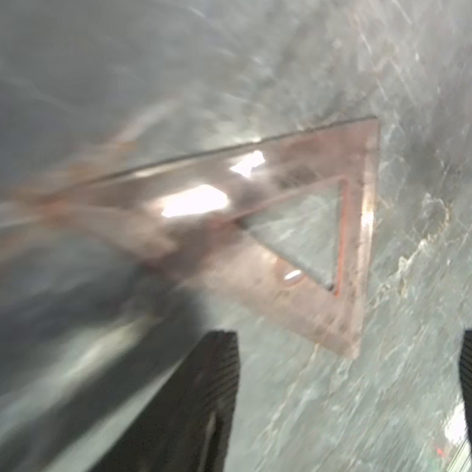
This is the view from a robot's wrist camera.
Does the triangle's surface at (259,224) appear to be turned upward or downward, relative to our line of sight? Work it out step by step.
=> Normal (right, down, forward): x=0.51, y=0.43, z=-0.75
Result: downward
